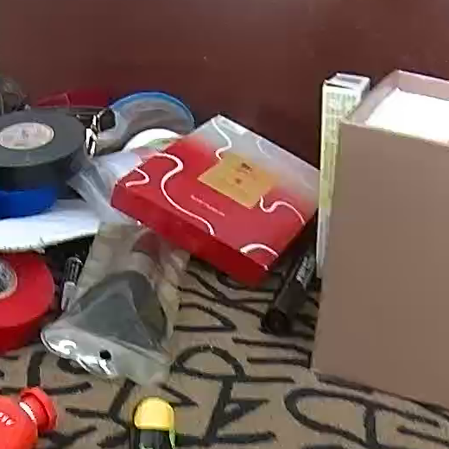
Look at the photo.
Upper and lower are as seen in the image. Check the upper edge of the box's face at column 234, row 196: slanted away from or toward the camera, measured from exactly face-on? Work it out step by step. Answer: Normal (right, down, forward): [0.31, -0.75, -0.58]
Result: away from the camera
